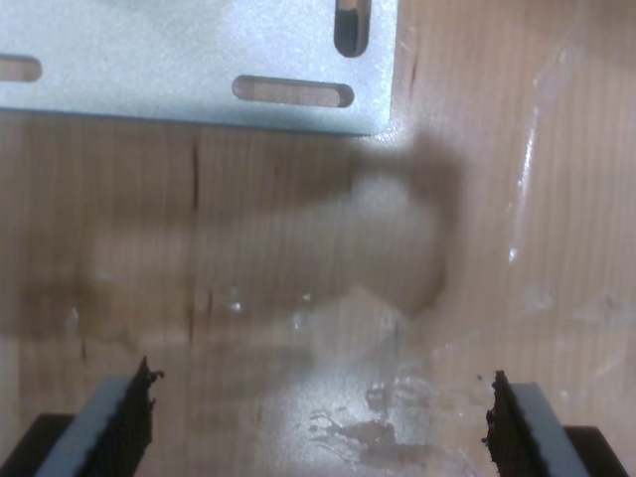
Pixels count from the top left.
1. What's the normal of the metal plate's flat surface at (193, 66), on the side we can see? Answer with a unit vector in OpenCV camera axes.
(0.17, 0.17, -0.97)
